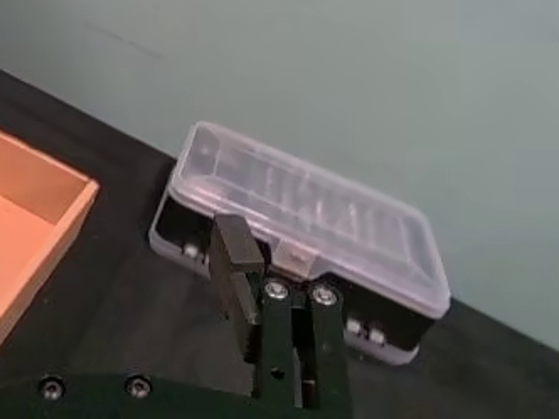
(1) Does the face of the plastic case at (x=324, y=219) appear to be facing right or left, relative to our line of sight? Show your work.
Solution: Normal (right, down, forward): [0.43, -0.74, -0.52]
Result: right
